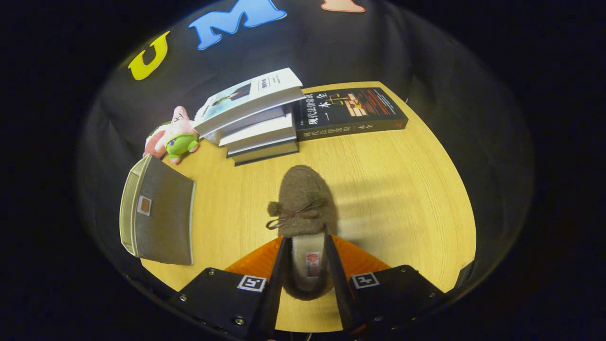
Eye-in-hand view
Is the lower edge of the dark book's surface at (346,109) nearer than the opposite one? yes
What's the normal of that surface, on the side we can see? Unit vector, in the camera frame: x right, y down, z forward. [-0.22, -0.48, -0.85]
